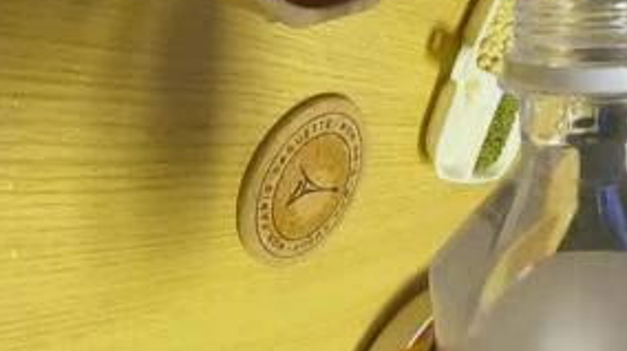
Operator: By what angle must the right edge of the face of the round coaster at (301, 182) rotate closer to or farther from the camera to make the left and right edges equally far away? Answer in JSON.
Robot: {"turn": "closer", "degrees": 50}
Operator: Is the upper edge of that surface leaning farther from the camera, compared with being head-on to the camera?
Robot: no
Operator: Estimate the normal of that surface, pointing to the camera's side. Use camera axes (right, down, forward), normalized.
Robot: (0.74, 0.30, -0.60)
